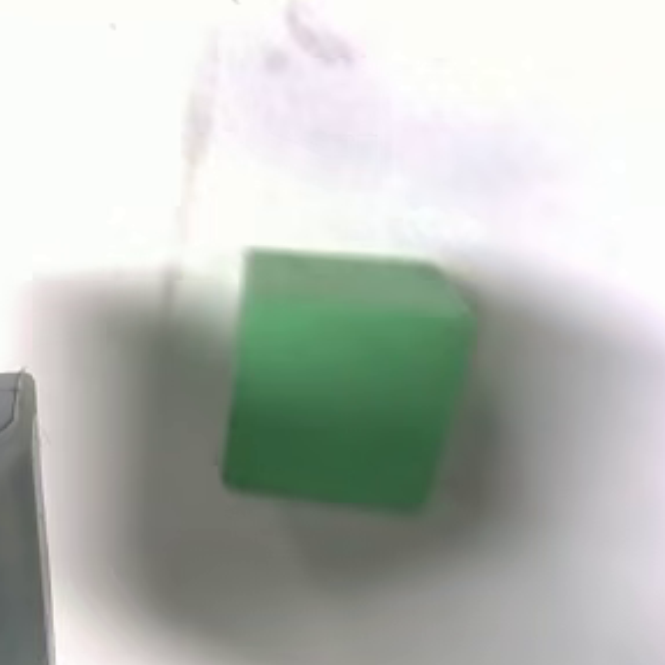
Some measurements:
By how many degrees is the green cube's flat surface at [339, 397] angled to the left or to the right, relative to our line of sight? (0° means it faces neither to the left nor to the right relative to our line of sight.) right by 6 degrees
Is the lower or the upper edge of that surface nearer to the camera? upper
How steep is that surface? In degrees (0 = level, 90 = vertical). 2 degrees
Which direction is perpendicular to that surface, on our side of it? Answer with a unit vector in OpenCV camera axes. (0.09, 0.25, -0.96)
